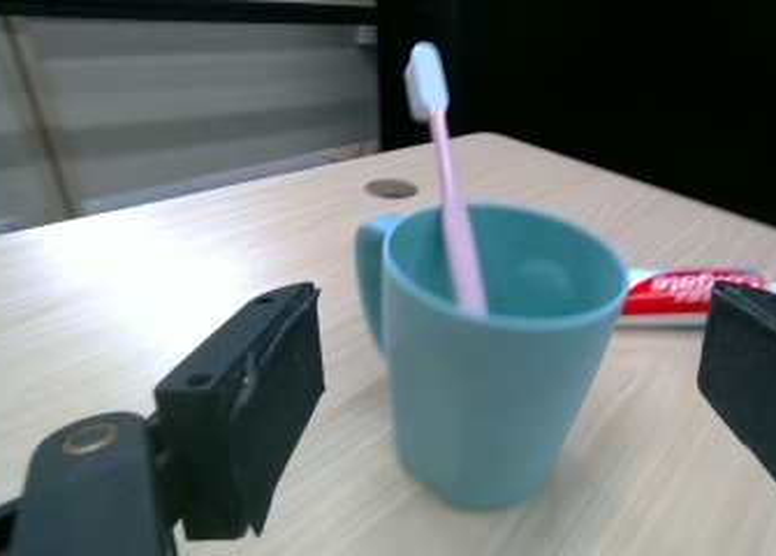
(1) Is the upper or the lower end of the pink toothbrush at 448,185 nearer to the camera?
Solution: lower
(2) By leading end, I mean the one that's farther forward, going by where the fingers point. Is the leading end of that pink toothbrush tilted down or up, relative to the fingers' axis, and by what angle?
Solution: up by 61 deg
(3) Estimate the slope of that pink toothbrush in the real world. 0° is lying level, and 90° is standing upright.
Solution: 44 deg
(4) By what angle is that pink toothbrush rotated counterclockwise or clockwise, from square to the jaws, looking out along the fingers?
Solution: counterclockwise by 13 deg
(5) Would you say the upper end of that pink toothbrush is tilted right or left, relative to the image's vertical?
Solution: left
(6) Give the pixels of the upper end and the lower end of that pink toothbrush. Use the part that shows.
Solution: 419,43 and 475,315
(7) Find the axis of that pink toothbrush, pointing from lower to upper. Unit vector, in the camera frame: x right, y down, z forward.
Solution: (-0.17, -0.96, 0.21)
